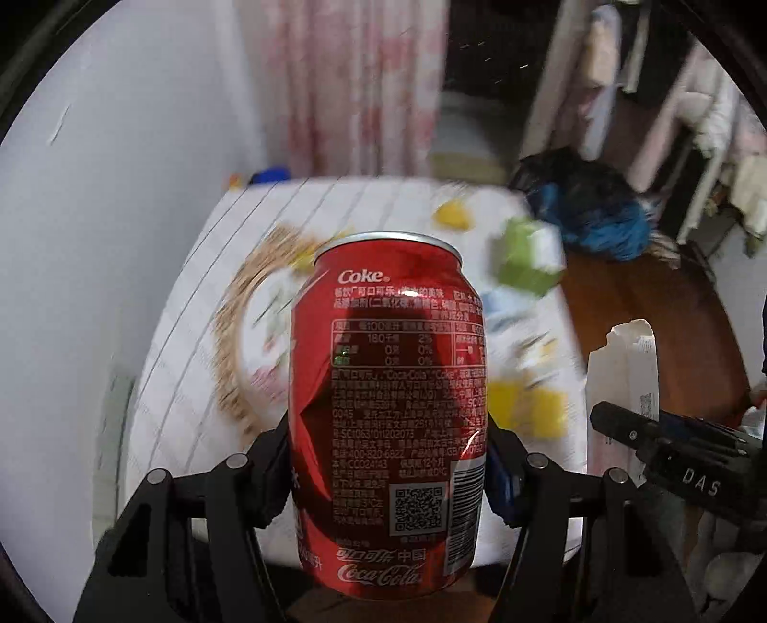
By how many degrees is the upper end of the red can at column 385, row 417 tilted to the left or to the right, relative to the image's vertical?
0 deg
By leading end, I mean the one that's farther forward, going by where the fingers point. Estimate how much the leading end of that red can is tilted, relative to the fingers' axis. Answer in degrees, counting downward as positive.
-61
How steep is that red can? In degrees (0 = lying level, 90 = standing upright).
16 deg
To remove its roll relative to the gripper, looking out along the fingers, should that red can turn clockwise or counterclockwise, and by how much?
turn it CW by 1 deg
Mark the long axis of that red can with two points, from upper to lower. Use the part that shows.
column 384, row 232 and column 387, row 599
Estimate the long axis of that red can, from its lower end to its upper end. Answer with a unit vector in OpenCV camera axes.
(-0.01, -0.96, 0.29)
